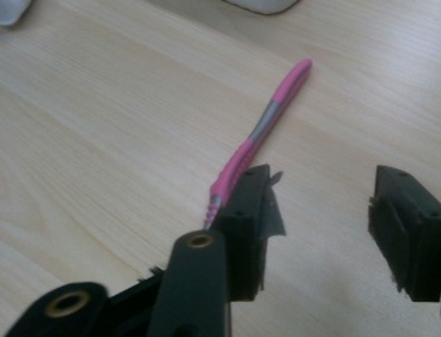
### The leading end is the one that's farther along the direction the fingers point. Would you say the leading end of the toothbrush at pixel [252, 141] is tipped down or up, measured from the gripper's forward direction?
up

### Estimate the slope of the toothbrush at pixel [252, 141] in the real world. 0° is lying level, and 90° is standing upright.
1°

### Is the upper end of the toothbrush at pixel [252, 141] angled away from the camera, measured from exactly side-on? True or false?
true

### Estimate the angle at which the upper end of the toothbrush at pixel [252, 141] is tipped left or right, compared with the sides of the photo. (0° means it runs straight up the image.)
34° right

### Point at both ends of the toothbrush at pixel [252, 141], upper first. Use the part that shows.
[308, 59] and [197, 223]

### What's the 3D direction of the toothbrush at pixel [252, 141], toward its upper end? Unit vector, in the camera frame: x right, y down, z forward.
[0.53, -0.78, 0.33]

